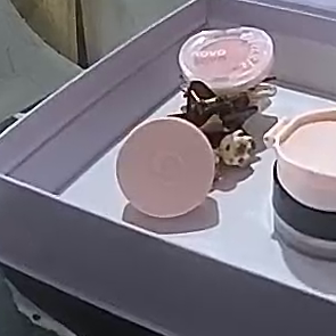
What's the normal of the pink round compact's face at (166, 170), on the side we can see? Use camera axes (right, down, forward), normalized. (-0.11, 0.10, -0.99)
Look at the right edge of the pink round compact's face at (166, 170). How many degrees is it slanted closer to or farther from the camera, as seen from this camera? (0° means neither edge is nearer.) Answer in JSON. {"direction": "closer", "degrees": 7}
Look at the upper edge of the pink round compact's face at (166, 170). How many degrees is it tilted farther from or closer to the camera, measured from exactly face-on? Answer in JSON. {"direction": "closer", "degrees": 6}
